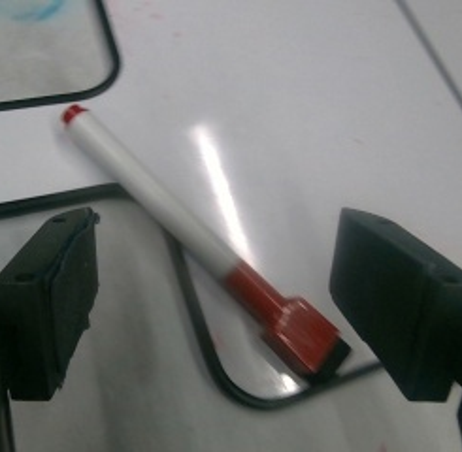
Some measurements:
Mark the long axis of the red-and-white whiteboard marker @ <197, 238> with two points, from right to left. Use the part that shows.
<334, 370> and <65, 111>
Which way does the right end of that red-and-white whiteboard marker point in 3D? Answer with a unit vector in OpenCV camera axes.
x=0.72, y=0.69, z=-0.06
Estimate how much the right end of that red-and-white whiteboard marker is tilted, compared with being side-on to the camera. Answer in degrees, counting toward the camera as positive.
7
